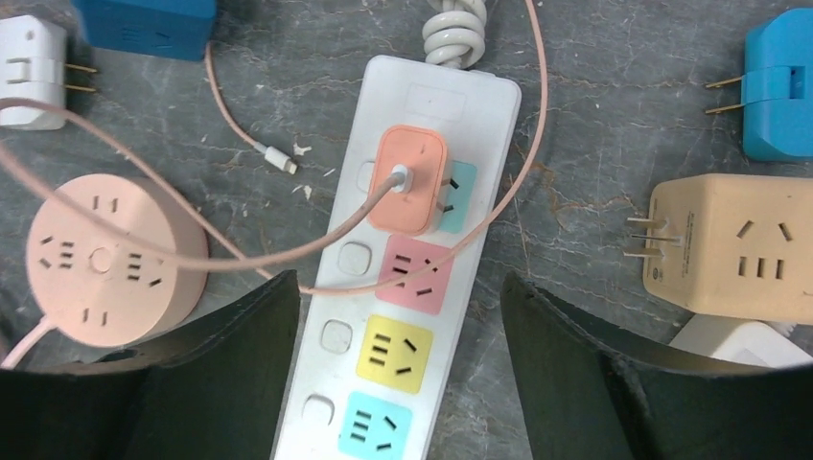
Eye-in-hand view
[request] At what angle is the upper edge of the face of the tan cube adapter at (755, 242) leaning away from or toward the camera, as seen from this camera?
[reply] 3 degrees toward the camera
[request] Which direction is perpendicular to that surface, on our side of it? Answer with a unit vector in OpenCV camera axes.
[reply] (-0.18, 0.02, -0.98)
